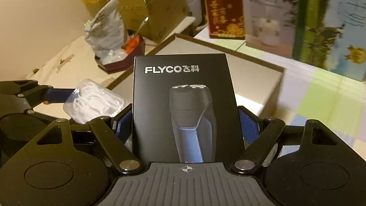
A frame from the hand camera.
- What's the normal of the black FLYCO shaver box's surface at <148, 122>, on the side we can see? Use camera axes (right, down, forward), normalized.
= [0.02, -0.36, -0.93]
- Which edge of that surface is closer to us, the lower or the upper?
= the lower edge
